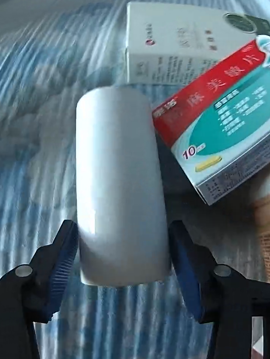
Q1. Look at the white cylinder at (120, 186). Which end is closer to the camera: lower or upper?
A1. Lower

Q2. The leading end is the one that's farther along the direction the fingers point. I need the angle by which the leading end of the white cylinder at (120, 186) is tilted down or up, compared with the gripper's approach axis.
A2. Up by 57°

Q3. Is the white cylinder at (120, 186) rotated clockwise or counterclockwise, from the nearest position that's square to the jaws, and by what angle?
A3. Counterclockwise by 5°

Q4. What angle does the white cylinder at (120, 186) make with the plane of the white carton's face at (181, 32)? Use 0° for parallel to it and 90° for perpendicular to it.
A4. 2°

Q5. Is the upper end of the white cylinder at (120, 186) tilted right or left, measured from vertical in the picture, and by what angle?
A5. Left by 4°

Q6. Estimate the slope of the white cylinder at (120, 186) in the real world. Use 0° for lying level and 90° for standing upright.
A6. 3°

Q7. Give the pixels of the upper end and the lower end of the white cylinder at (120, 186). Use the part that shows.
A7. (113, 85) and (128, 286)

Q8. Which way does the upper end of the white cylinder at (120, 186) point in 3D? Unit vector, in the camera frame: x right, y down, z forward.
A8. [-0.09, -0.97, 0.24]

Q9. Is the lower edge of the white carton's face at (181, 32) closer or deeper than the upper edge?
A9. Closer

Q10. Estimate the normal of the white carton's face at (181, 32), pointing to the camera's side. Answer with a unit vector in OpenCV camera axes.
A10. [0.00, -0.27, -0.96]

